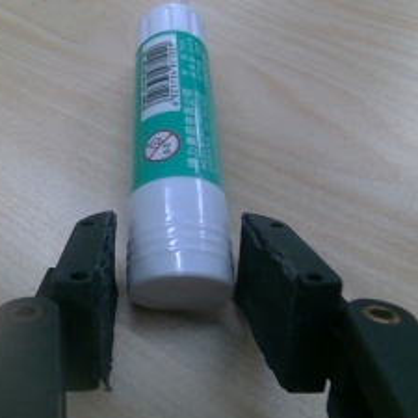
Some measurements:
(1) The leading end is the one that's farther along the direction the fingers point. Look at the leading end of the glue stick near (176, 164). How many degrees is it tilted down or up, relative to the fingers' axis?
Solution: Up by 45 degrees
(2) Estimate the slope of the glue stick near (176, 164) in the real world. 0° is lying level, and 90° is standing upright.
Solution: 1 degree
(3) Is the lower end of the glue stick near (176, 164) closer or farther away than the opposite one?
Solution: Closer
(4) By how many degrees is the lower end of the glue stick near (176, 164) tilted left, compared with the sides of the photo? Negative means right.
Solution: -2
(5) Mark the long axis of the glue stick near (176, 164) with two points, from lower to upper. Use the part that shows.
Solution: (182, 309) and (170, 4)
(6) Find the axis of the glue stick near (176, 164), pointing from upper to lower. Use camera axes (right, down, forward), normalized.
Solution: [0.07, 0.87, -0.49]
